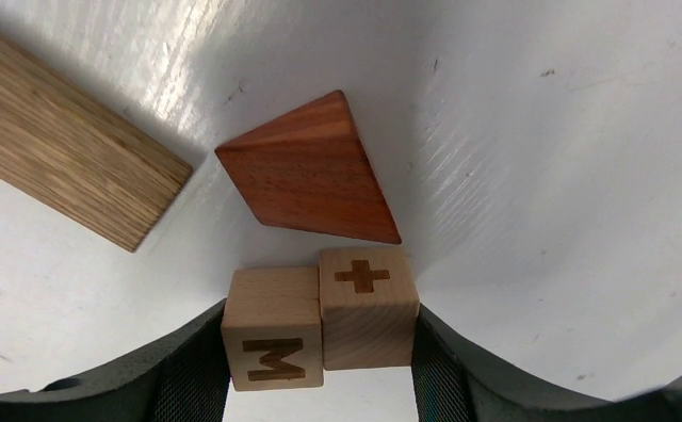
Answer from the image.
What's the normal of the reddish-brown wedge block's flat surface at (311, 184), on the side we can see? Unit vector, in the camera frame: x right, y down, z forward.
(-0.59, 0.60, -0.54)
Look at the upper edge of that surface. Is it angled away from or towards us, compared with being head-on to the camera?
towards
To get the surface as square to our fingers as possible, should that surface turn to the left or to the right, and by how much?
turn it 36° right
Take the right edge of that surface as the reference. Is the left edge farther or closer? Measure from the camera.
farther
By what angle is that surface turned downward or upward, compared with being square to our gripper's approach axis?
4° down
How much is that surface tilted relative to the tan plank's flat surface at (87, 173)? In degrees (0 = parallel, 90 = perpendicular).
45°
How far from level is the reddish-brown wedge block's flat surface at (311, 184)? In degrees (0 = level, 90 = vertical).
45°
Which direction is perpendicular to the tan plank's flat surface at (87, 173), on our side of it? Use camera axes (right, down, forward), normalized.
(0.07, 0.45, -0.89)
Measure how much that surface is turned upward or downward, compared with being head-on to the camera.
25° down
